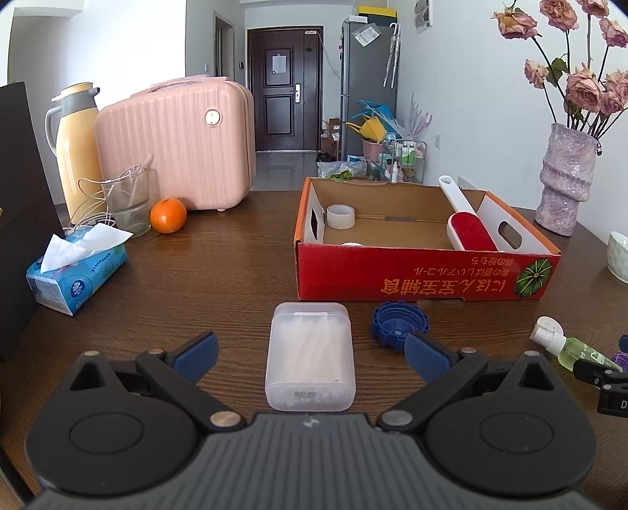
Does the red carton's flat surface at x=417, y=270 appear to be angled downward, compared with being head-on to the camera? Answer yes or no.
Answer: Yes.
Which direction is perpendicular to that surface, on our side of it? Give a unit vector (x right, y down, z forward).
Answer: (-0.03, 0.56, -0.83)
